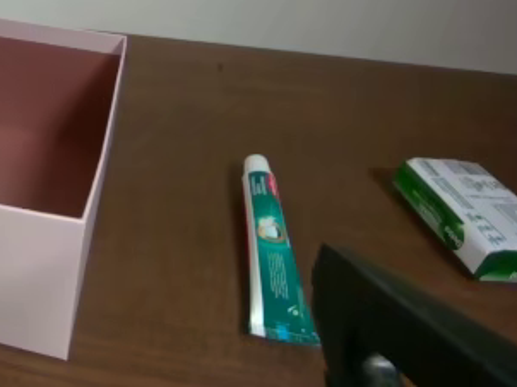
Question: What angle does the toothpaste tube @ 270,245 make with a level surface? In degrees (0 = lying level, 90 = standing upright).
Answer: 6°

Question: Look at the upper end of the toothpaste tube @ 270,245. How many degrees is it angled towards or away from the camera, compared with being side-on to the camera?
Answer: 41° away from the camera

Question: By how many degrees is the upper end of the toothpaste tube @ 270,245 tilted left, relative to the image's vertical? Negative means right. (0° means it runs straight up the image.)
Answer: 9

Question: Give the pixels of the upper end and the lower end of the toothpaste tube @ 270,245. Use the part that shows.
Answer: 255,155 and 286,344

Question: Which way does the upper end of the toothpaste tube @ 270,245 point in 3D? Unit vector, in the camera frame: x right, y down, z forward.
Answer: x=-0.08, y=-0.70, z=0.71

